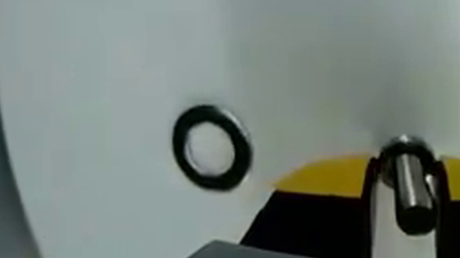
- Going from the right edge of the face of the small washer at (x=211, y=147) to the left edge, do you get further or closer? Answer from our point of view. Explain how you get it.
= Normal (right, down, forward): (-0.39, 0.15, -0.91)
Result: further
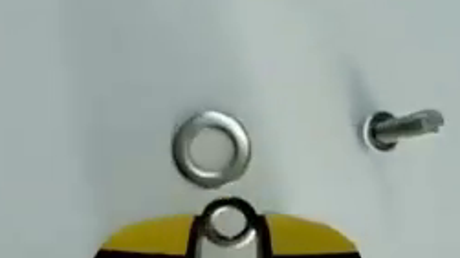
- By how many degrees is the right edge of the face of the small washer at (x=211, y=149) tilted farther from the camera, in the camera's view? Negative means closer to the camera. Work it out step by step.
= Normal (right, down, forward): (0.00, -0.08, -1.00)
Result: -3
